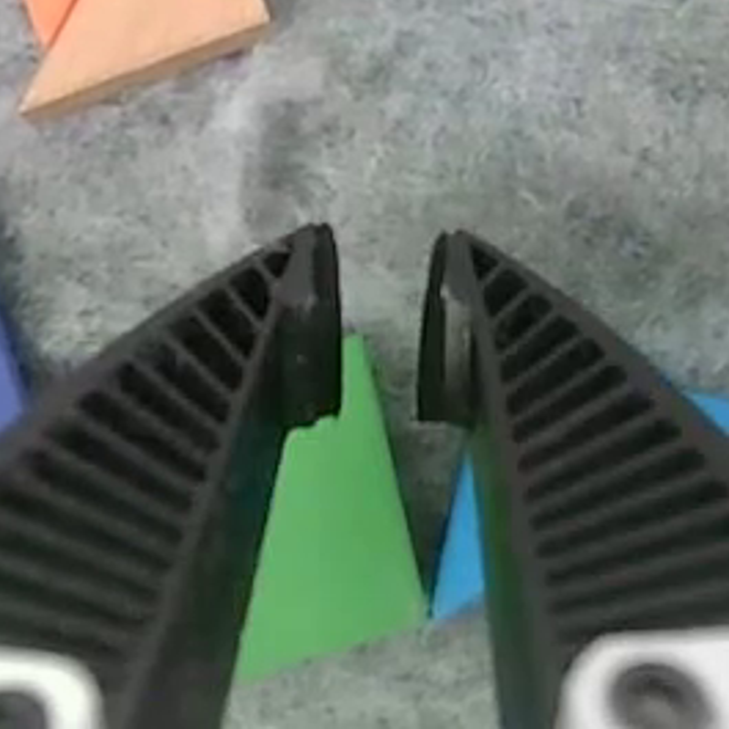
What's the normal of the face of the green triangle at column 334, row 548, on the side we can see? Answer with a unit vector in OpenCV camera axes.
x=0.08, y=0.00, z=-1.00
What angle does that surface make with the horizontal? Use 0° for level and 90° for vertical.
4 degrees
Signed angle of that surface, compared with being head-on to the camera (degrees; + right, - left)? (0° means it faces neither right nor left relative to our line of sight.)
4
